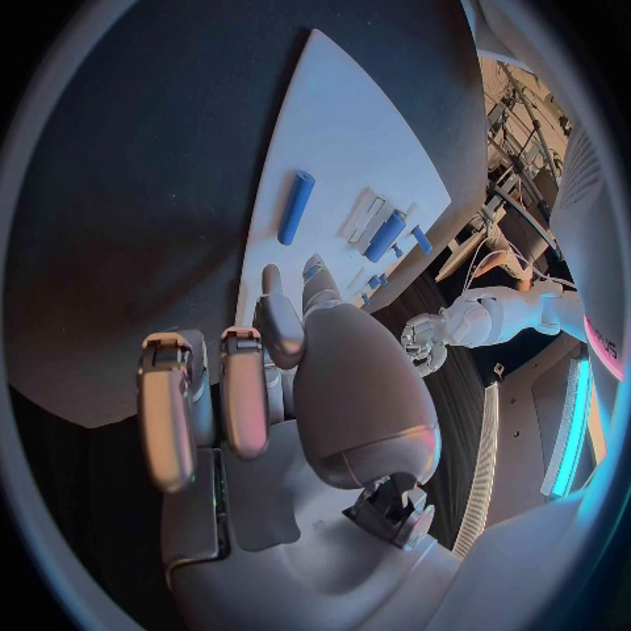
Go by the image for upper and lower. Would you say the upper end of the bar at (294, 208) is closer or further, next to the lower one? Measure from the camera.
Closer.
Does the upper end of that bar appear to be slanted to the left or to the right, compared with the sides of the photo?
Right.
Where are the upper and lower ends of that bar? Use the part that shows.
(308, 173) and (282, 243)
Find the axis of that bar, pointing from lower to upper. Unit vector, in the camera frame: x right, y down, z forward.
x=0.44, y=-0.52, z=-0.73
